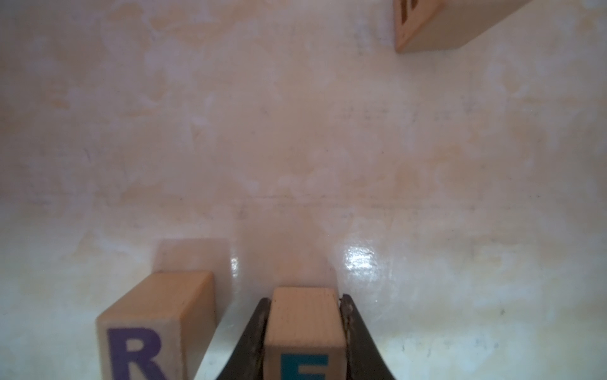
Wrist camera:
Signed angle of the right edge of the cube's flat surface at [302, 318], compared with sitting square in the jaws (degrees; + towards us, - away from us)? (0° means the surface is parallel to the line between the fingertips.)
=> -1
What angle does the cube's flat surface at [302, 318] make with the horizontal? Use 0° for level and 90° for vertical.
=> 90 deg
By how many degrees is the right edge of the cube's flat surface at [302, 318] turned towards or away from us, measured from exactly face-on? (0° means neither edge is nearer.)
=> 2 deg away from us
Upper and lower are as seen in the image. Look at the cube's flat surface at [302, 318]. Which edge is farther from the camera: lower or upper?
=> the upper edge
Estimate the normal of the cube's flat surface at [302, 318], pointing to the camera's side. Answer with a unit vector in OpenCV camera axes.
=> x=0.02, y=-0.99, z=-0.14
